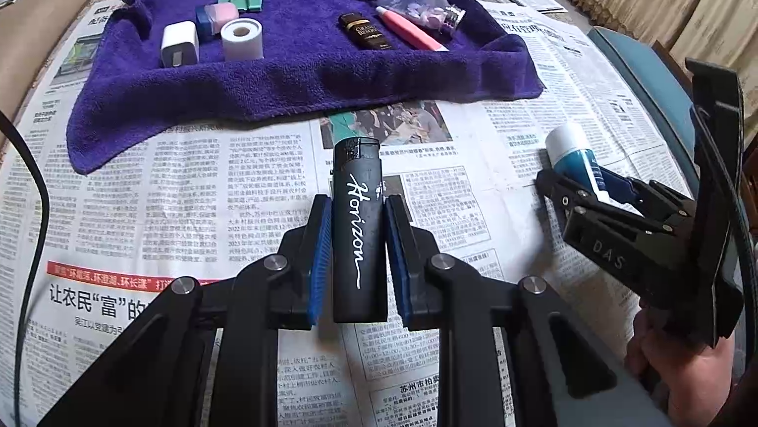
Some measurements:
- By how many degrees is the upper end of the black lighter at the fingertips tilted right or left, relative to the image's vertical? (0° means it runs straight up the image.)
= 1° left
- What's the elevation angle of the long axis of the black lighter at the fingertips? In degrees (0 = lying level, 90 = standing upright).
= 7°
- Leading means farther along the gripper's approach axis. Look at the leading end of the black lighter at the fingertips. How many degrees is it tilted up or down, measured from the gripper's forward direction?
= 44° up
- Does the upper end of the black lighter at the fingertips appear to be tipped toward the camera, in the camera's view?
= no
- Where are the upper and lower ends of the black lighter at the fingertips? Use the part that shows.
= (357, 137) and (360, 322)
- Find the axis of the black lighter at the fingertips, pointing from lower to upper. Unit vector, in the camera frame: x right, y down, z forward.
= (-0.04, -0.97, 0.25)
